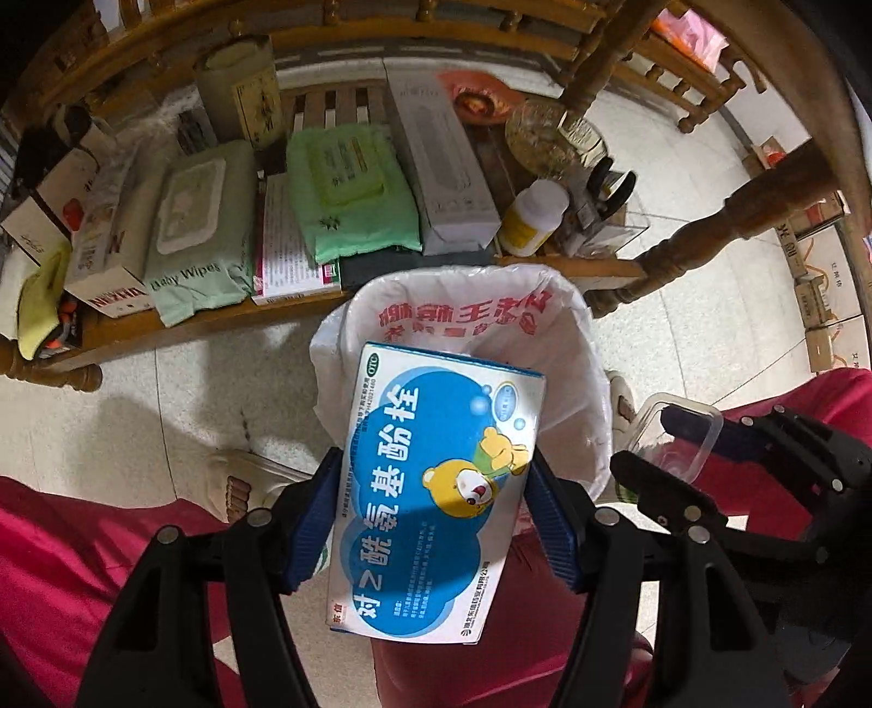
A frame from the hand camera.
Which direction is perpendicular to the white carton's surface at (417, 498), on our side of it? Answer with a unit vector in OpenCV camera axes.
[0.07, -0.14, -0.99]
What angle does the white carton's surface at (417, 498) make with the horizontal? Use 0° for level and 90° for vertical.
8°
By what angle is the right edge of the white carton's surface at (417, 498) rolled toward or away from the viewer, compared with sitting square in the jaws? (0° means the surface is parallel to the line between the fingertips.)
3° away
